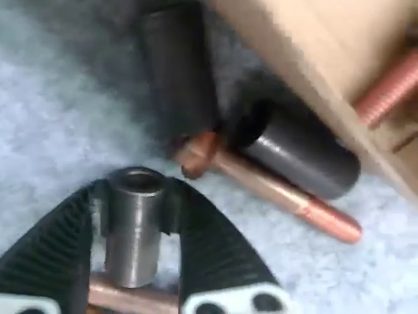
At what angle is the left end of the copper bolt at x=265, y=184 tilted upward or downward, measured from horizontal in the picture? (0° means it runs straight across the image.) 29° up
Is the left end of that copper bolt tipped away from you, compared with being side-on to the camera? no
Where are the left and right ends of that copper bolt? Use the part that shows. x=184, y=139 and x=360, y=237
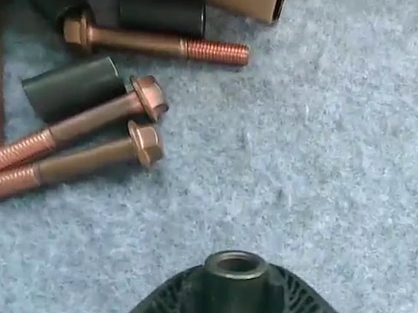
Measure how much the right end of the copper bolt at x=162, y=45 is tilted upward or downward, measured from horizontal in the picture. 8° down
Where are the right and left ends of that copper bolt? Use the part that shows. x=248, y=57 and x=63, y=31
